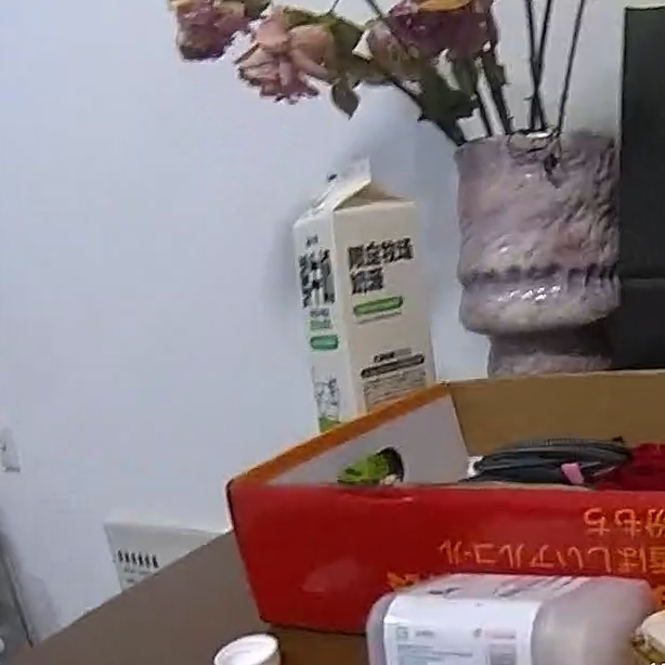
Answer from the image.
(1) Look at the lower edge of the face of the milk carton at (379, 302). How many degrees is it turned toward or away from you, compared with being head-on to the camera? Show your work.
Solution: Normal (right, down, forward): (0.40, -0.01, -0.91)
Result: toward me by 2 deg
